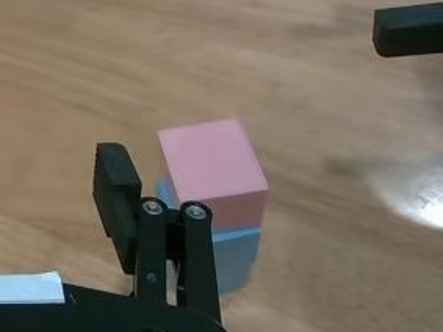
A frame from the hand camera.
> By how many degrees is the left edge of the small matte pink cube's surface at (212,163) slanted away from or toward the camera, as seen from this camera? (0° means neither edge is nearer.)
5 deg toward.
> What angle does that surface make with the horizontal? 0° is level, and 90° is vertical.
1 deg.
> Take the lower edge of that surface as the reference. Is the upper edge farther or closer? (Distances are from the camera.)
Farther.
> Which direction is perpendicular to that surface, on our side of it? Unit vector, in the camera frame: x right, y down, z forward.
(0.09, -0.49, -0.87)
